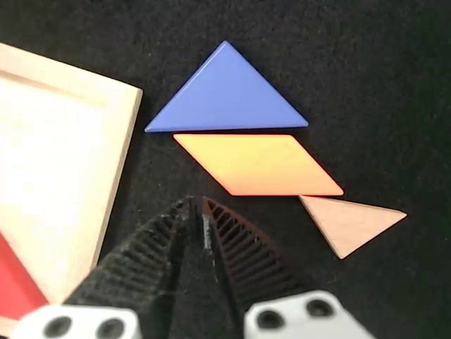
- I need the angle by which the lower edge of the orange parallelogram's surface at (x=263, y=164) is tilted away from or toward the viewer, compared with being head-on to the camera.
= Away by 9 deg
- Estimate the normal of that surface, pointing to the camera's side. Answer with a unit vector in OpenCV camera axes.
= [0.06, 0.17, -0.98]
